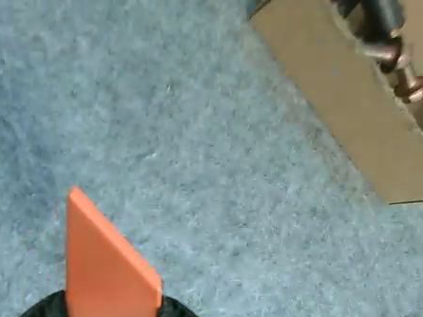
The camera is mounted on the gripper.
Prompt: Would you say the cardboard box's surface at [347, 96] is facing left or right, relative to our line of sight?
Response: left

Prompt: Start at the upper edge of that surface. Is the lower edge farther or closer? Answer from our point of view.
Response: farther

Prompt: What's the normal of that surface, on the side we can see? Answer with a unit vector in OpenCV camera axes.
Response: x=-0.57, y=0.65, z=-0.50

